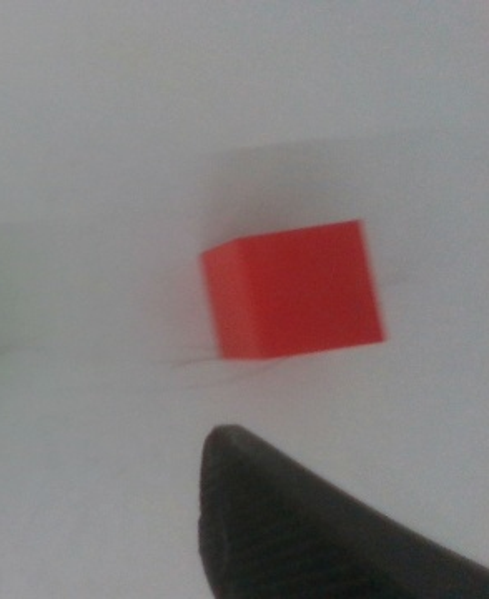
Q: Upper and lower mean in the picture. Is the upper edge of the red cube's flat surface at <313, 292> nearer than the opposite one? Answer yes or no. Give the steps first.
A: Normal (right, down, forward): (0.17, -0.16, -0.97)
Result: no
